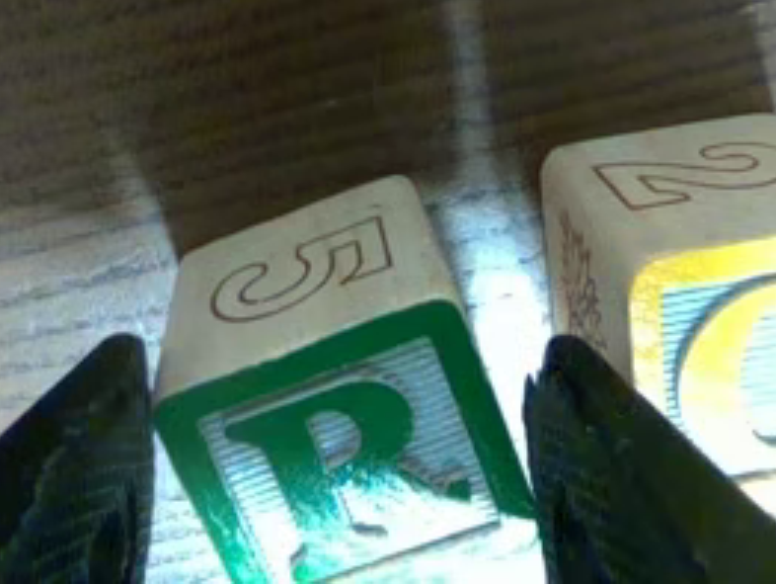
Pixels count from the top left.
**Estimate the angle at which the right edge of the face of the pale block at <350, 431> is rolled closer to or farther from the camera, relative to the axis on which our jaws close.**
Farther from the camera by 3 deg.

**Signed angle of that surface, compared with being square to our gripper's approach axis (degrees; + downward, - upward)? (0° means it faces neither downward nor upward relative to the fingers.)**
-17

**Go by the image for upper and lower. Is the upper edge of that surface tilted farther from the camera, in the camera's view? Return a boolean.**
False

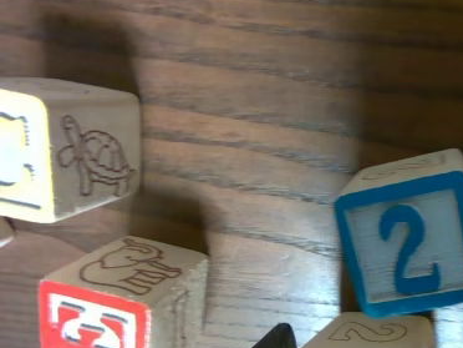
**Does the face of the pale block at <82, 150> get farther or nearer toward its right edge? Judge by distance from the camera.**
Farther.

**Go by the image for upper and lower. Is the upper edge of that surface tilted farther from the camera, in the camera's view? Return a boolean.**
False

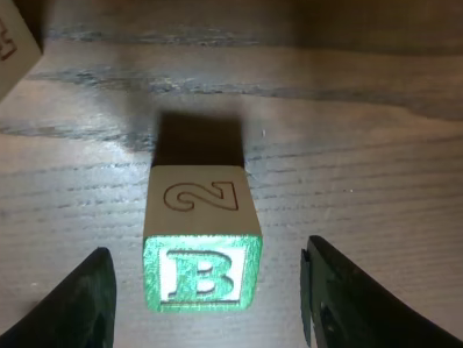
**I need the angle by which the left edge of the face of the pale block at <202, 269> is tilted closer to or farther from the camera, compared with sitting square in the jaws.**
Closer to the camera by 3 deg.

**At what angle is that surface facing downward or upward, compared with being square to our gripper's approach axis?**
Downward by 4 deg.

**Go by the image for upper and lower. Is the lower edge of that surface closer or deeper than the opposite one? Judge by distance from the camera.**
Deeper.

